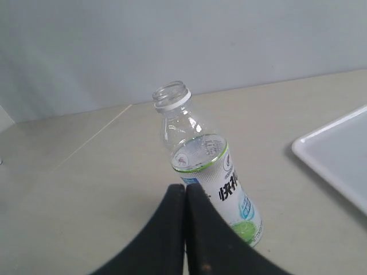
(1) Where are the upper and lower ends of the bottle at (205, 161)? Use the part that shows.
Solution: (160, 87) and (256, 244)
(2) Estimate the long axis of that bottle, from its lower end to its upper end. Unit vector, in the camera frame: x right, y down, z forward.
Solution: x=-0.49, y=-0.78, z=-0.40
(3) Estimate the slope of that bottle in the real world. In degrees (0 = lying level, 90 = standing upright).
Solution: 84 degrees
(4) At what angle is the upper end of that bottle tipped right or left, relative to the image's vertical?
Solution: 32 degrees left
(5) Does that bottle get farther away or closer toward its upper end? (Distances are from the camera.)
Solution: closer
